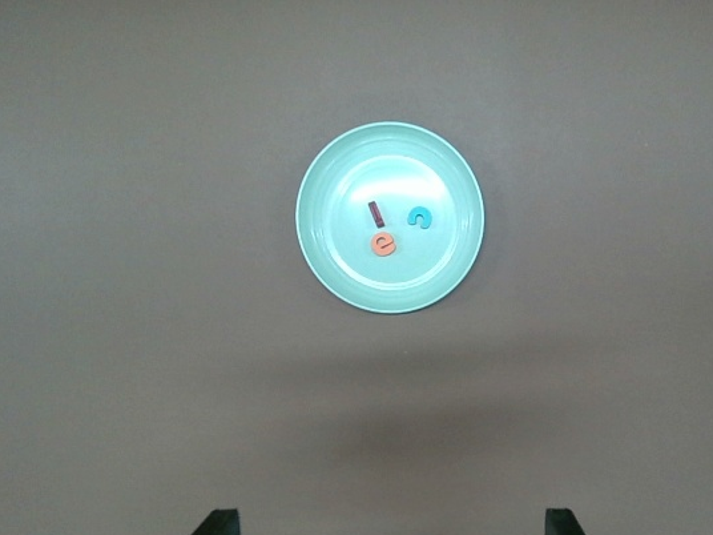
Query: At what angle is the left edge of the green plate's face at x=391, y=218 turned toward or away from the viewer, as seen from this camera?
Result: 3 degrees away from the viewer
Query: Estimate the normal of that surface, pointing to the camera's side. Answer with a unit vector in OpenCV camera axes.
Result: (-0.12, 0.05, -0.99)
